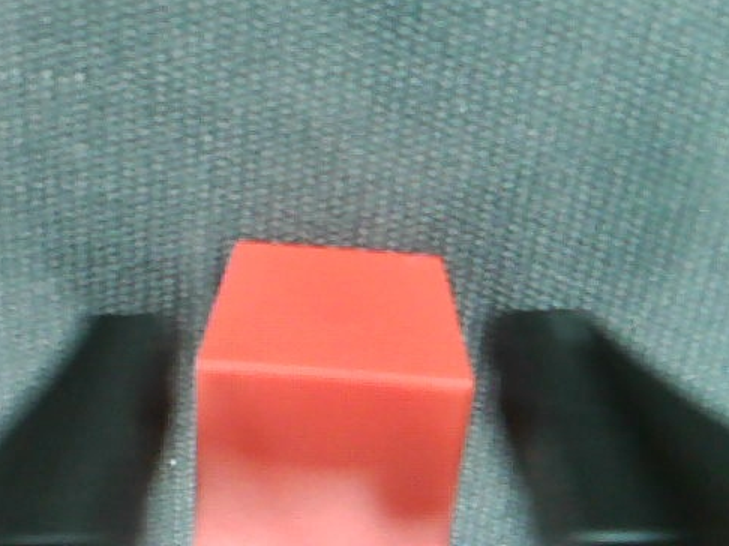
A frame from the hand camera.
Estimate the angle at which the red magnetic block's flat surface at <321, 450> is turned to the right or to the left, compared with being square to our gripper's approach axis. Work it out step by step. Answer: Normal (right, down, forward): x=0.01, y=0.46, z=-0.89
Fingers: x=-0.06, y=-0.50, z=0.87
Result: To the left by 3°.
